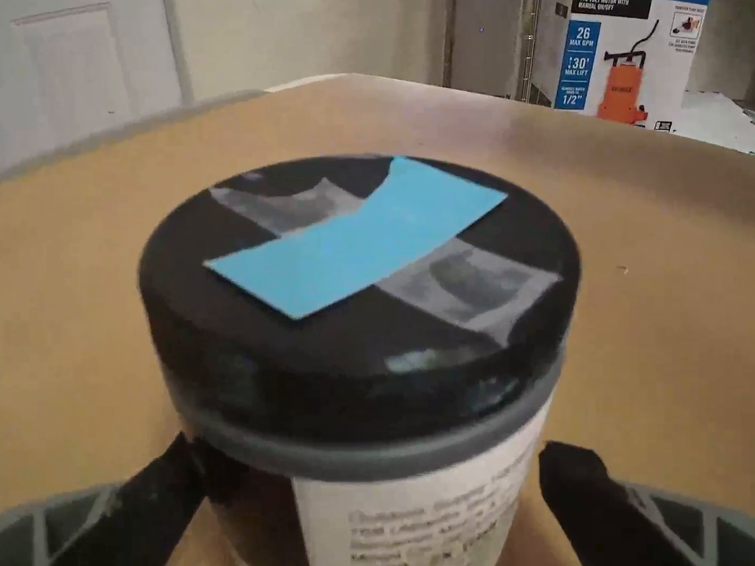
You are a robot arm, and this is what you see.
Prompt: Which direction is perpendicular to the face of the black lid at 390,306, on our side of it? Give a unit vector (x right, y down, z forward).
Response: [0.01, -0.81, -0.58]

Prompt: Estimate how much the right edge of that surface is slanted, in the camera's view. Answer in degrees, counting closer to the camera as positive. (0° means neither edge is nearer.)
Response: -2

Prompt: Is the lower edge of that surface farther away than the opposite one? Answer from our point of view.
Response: no

